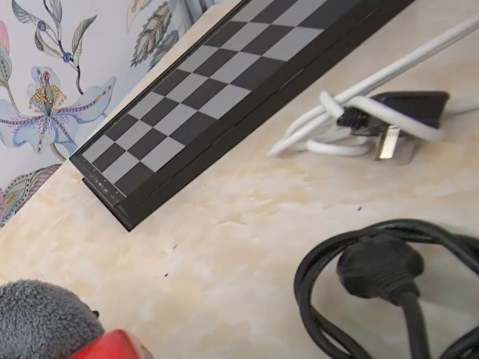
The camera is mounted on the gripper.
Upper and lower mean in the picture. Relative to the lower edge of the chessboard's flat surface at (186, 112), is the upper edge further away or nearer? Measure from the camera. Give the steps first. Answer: Normal (right, down, forward): (-0.30, -0.73, -0.61)
Result: further away
